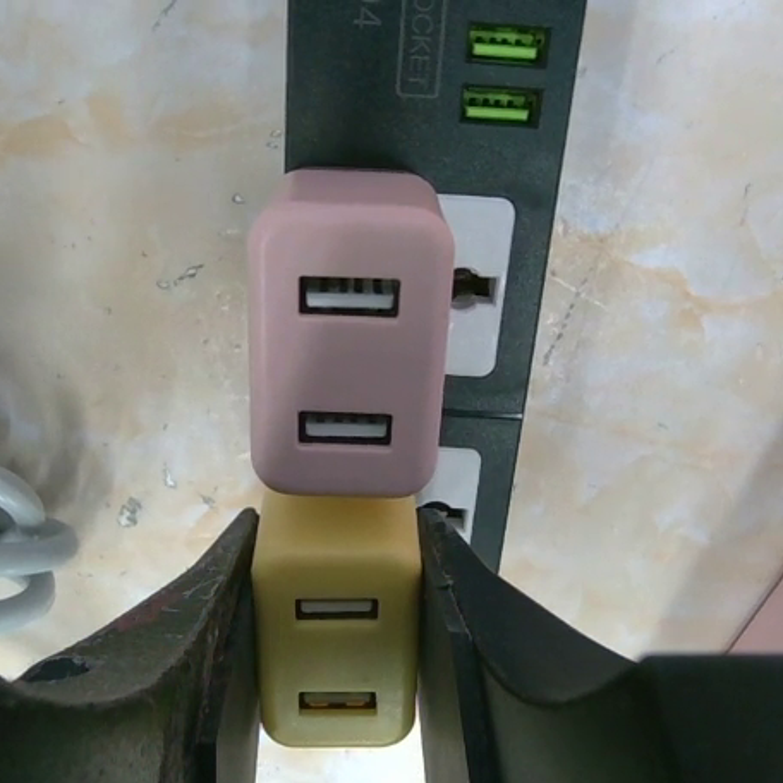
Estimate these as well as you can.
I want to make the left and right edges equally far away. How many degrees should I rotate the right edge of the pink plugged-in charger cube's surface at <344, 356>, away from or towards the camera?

0°

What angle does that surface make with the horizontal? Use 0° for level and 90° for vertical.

2°

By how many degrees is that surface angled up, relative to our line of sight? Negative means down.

-18

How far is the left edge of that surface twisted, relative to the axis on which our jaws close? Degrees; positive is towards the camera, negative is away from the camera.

1

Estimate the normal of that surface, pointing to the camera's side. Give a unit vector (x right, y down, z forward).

(0.06, 0.35, -0.93)

